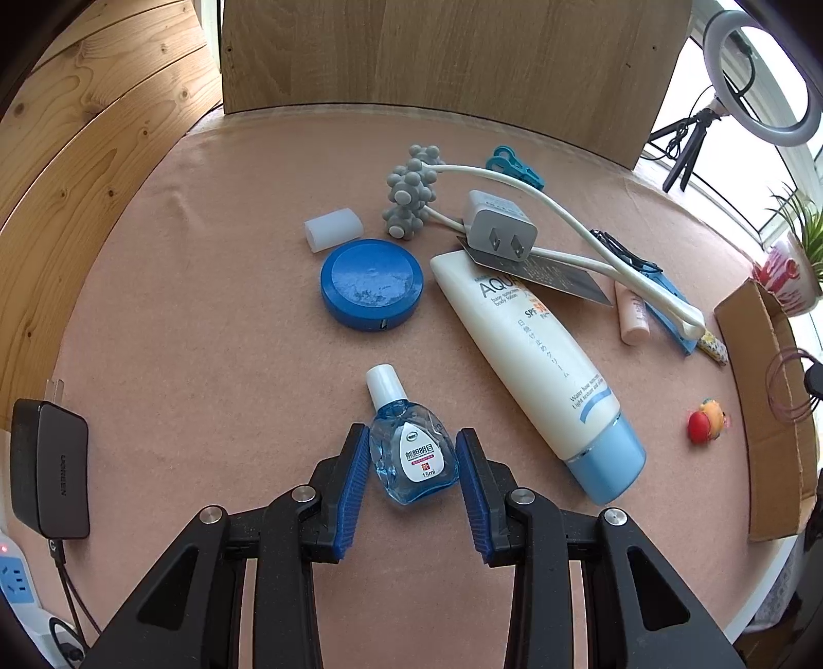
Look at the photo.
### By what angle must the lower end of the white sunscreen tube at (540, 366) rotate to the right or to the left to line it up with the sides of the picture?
turn it left by 37 deg

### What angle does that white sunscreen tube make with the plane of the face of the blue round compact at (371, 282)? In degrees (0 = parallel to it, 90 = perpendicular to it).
5 deg

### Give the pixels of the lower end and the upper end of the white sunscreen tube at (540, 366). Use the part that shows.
(624, 491) and (442, 249)

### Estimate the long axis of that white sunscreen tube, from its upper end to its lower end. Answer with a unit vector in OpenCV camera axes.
[0.53, 0.76, -0.39]

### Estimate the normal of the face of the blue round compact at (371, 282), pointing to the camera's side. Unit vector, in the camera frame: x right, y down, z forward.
[0.18, -0.45, -0.87]

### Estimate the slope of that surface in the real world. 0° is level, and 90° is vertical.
2 deg

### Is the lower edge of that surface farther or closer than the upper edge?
closer

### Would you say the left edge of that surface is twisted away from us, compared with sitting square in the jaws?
no

